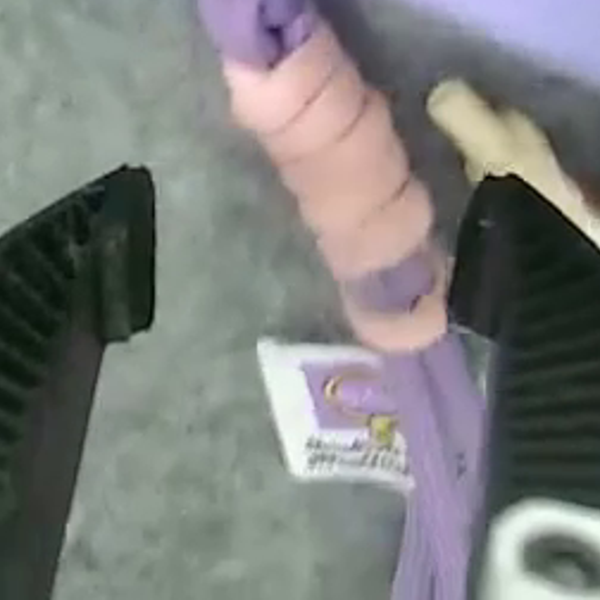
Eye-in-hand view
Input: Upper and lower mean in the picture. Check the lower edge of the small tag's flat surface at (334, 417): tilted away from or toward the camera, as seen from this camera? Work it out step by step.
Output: Normal (right, down, forward): x=0.03, y=0.63, z=-0.77
Result: away from the camera
